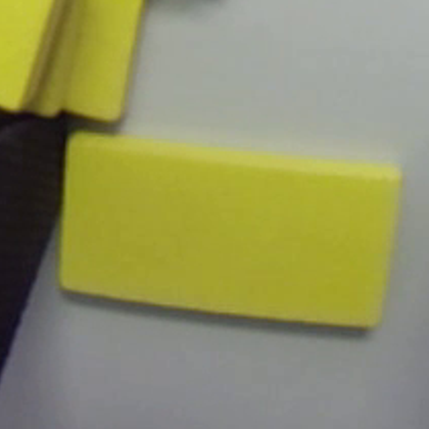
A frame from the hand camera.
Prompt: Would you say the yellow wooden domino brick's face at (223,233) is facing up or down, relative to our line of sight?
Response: Down.

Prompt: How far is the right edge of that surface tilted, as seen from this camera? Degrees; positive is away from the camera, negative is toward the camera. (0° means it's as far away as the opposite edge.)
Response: -7

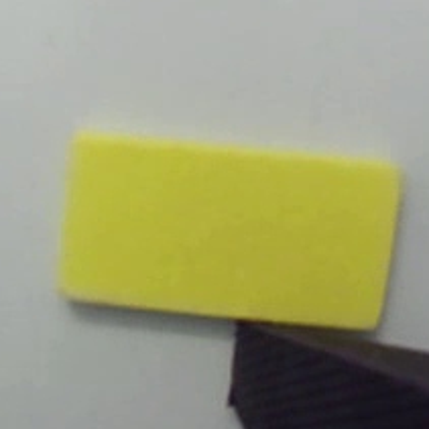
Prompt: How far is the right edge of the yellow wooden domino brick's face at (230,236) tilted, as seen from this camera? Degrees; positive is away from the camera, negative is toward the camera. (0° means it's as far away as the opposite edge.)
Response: 4

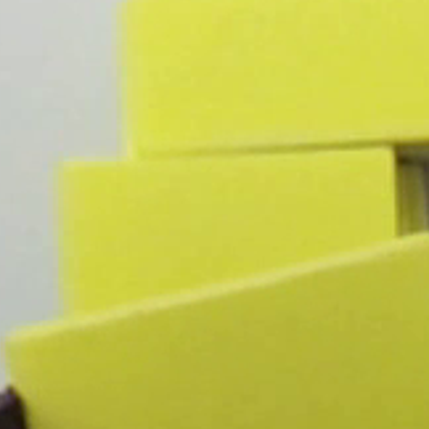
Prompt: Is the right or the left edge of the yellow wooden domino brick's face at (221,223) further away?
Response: Left.

